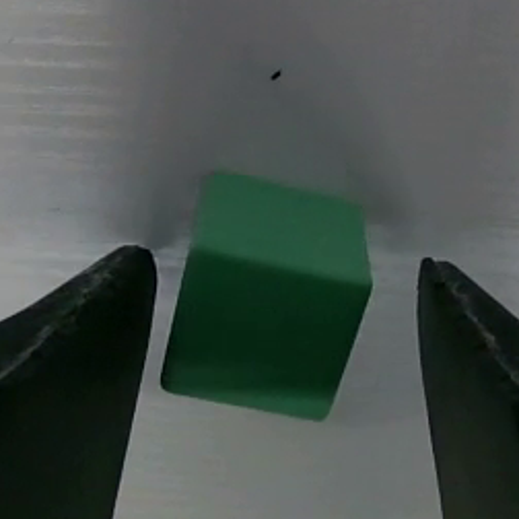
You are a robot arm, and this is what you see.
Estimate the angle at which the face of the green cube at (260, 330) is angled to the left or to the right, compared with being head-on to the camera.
0 degrees
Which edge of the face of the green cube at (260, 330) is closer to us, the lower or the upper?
Upper
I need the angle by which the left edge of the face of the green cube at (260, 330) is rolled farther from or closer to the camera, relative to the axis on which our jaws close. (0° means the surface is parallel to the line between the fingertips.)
Closer by 4 degrees
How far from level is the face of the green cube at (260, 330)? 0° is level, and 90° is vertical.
3 degrees
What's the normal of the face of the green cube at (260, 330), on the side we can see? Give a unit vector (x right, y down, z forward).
(0.00, 0.45, -0.89)
